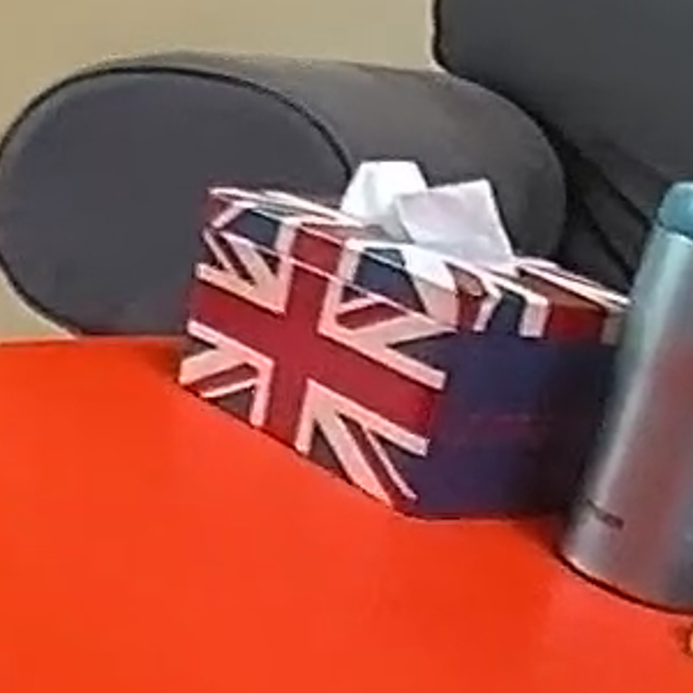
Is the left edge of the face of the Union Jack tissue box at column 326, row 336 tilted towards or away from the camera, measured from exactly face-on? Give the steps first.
Normal (right, down, forward): [-0.77, 0.00, -0.63]
Result: Away.
